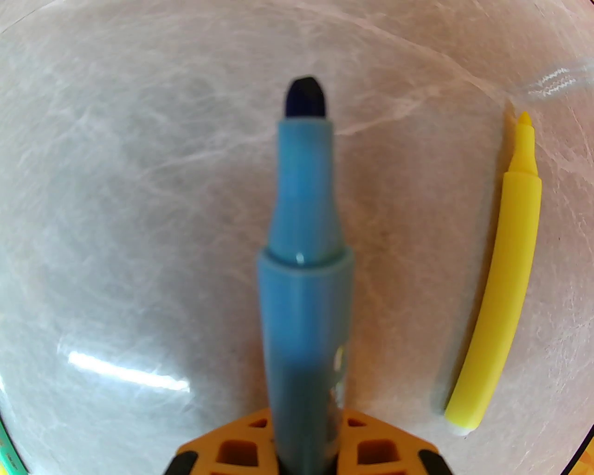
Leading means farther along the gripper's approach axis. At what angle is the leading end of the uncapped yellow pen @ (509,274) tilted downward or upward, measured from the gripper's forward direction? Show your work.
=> Ends: upper (523,112); lower (454,430)
Axis, lower to upper (right, down, forward): [0.16, -0.98, -0.08]
Fingers: [0.01, -0.41, 0.91]
Result: upward by 70°
